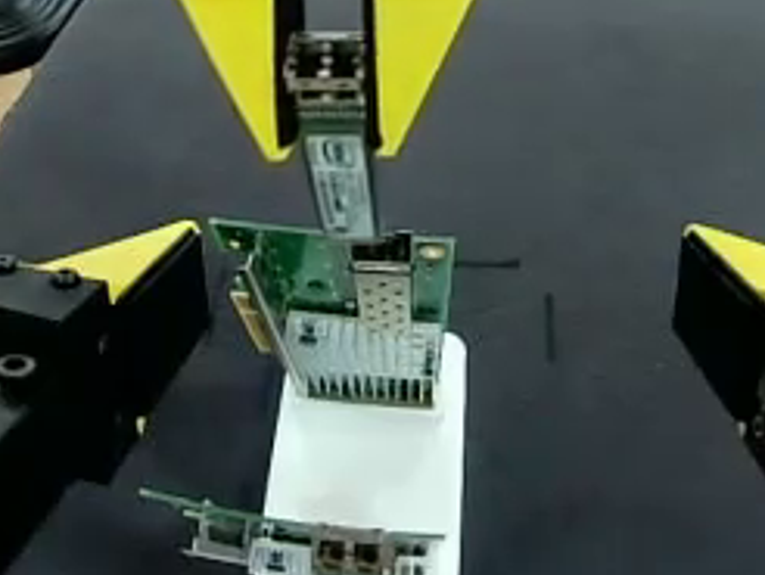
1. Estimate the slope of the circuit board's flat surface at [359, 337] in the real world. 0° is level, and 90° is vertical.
89°
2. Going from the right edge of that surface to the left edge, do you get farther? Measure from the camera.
yes
